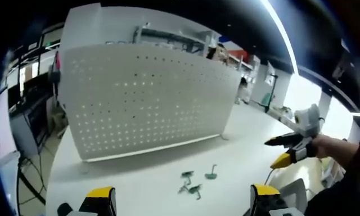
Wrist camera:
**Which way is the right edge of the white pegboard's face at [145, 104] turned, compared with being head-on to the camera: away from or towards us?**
away

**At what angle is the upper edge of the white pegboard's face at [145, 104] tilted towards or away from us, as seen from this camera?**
towards by 20 degrees

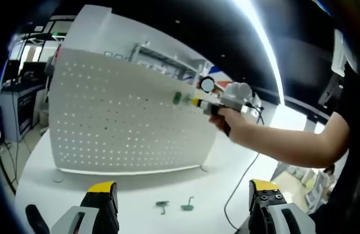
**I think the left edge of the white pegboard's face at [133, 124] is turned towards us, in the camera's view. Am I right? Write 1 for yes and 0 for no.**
1

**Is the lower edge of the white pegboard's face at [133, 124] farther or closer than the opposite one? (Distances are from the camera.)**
farther

